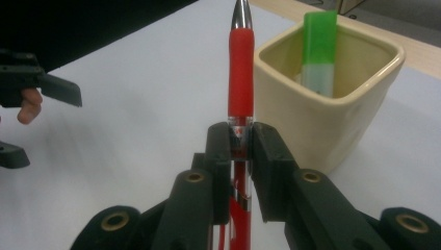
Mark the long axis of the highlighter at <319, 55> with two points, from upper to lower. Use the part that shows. <320, 10> and <317, 97>
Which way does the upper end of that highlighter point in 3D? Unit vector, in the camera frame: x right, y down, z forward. x=-0.02, y=-0.98, z=-0.17
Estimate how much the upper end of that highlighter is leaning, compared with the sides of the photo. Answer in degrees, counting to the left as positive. -2
